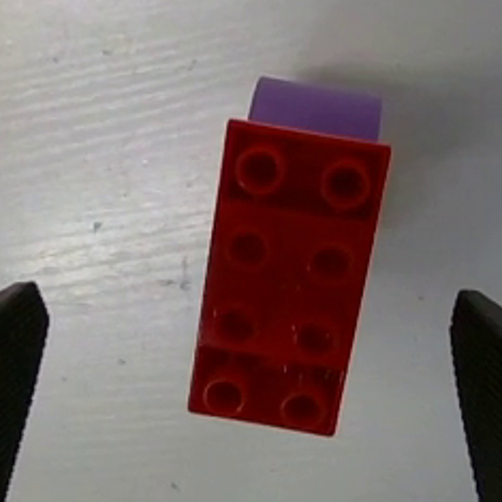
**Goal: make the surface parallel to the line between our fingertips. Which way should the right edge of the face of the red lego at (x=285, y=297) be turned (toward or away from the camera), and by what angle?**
Turn it 2° away from the camera

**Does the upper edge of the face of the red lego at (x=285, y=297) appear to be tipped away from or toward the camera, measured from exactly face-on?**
Toward the camera

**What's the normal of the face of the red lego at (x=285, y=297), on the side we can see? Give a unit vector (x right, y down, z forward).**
x=-0.07, y=0.40, z=-0.91

